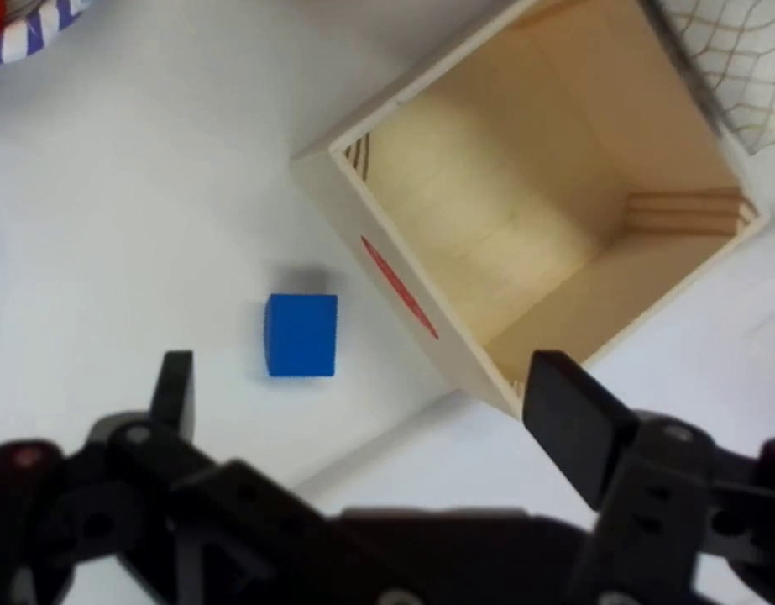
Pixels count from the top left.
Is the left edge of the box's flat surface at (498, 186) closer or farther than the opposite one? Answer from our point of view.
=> Closer
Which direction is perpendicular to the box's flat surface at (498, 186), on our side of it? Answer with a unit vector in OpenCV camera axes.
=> x=0.35, y=0.13, z=-0.93
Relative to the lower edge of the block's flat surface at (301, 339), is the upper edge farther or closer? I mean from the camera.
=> Closer
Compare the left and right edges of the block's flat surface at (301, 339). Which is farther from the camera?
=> The right edge
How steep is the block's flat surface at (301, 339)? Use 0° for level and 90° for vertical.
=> 3°
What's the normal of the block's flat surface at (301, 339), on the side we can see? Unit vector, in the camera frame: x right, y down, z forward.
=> x=0.31, y=0.14, z=-0.94
